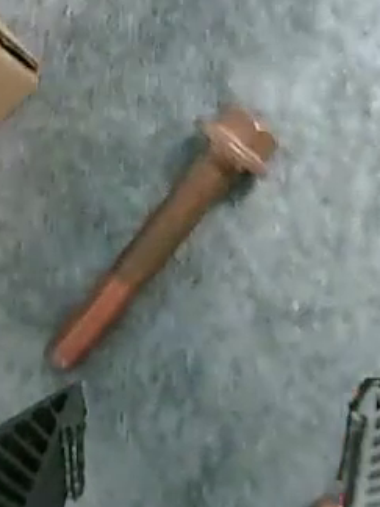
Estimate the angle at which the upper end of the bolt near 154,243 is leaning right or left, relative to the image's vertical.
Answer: 40° right
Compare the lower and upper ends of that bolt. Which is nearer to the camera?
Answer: upper
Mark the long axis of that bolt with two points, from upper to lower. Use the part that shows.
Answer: 259,117 and 53,364
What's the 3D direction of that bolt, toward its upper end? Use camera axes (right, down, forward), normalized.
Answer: [0.64, -0.75, -0.15]
